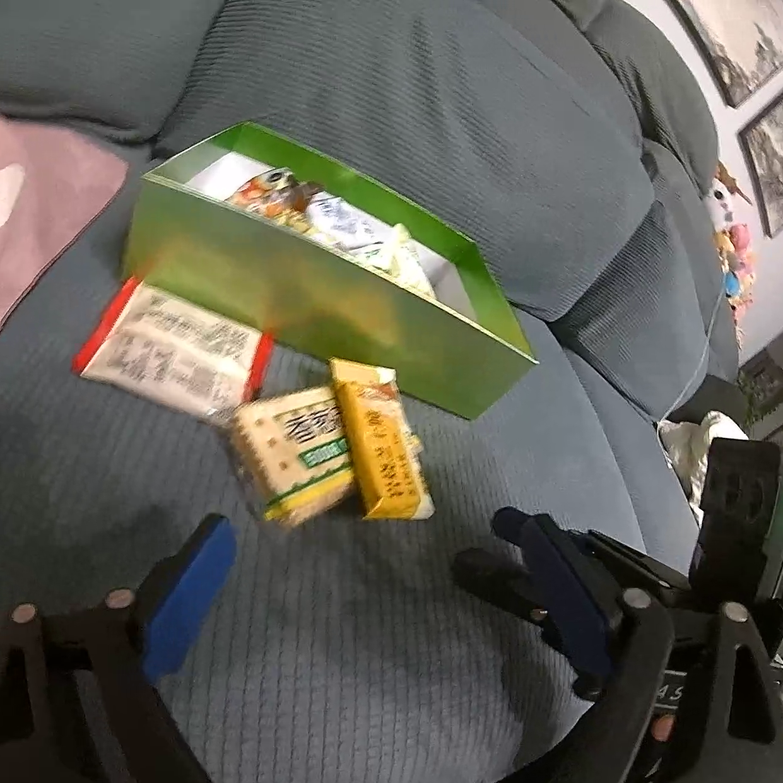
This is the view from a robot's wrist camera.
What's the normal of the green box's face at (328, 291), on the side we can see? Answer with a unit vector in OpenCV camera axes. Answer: [0.06, 0.73, -0.68]
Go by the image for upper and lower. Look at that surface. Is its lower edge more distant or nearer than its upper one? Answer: More distant.
